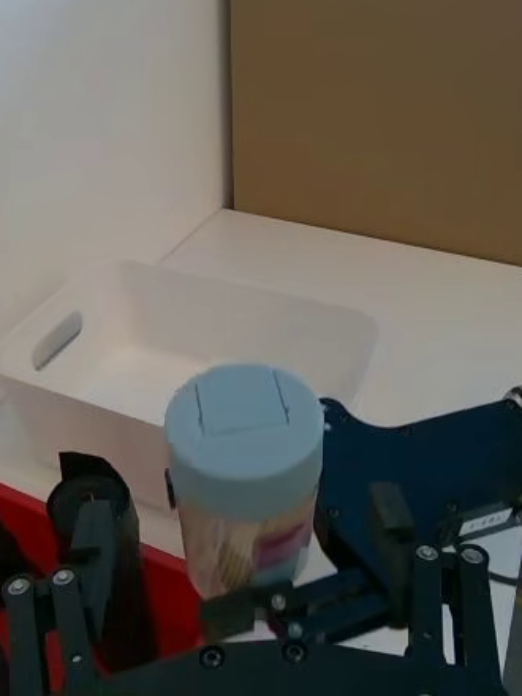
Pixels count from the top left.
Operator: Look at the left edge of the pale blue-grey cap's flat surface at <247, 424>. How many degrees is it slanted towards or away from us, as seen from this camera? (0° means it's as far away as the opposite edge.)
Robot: away by 3°
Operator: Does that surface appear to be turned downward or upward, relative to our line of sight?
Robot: up
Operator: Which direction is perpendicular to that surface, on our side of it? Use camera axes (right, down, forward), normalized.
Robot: (-0.03, -0.73, -0.69)
